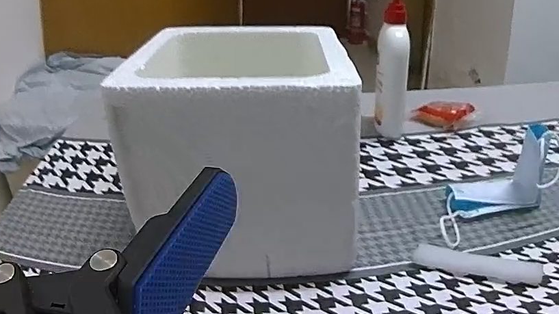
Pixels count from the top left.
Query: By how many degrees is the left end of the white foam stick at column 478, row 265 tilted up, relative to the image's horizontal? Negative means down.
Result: 10
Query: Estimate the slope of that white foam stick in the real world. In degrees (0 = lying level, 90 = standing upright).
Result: 1 degree
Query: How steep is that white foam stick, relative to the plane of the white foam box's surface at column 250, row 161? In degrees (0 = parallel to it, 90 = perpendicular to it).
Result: 32 degrees
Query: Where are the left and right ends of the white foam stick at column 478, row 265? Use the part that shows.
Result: column 413, row 253 and column 543, row 275
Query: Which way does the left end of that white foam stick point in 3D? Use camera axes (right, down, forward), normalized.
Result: (-0.85, -0.23, 0.47)
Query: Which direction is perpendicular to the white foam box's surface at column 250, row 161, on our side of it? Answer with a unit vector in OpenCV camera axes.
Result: (0.01, 0.48, -0.88)
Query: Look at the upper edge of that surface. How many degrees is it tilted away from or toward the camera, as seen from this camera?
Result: 30 degrees toward the camera
